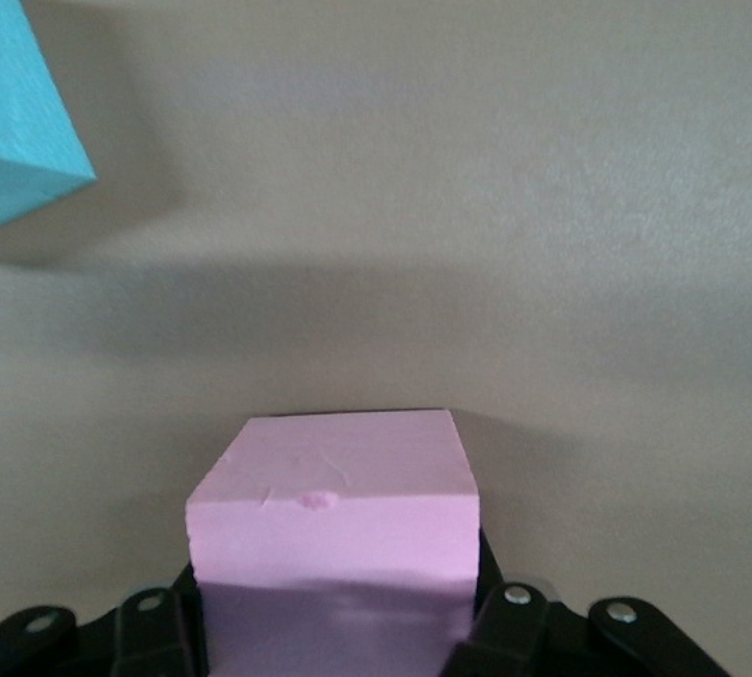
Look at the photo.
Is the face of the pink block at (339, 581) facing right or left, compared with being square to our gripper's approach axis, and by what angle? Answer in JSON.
{"direction": "left", "degrees": 1}
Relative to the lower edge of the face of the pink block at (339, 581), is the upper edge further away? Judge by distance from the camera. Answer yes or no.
No
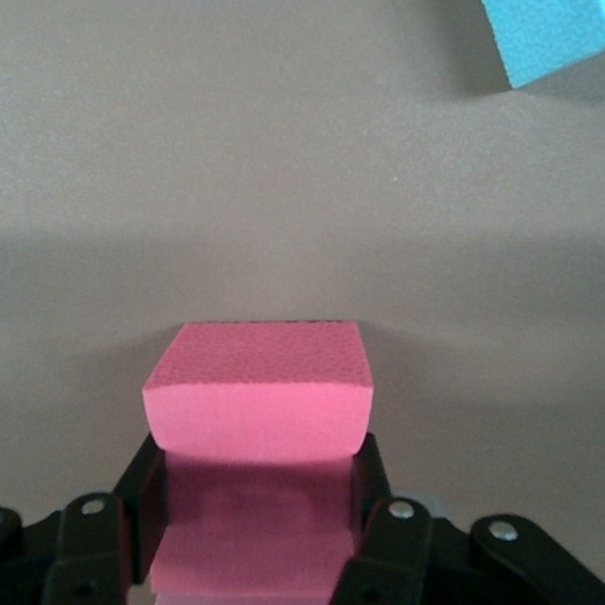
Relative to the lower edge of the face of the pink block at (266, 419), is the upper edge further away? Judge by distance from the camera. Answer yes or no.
No
